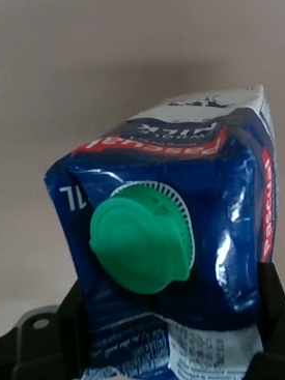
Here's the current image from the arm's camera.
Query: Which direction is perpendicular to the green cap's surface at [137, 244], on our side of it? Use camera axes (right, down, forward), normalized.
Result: x=-0.36, y=0.48, z=-0.80
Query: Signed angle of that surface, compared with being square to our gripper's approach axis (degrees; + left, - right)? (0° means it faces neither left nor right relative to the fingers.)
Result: 14
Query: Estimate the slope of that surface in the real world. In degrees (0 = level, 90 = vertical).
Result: 13 degrees
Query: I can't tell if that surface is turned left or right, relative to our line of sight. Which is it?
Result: Left
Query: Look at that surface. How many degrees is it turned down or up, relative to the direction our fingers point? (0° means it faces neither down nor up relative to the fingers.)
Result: Down by 15 degrees
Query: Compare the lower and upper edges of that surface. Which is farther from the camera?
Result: Lower
